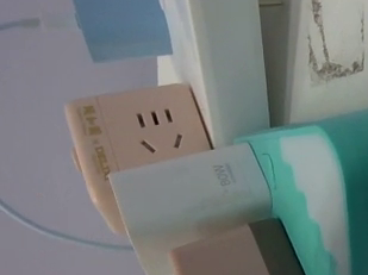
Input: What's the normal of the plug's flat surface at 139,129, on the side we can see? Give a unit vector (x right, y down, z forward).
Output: [-0.02, -0.50, -0.87]
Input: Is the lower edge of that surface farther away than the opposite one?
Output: no
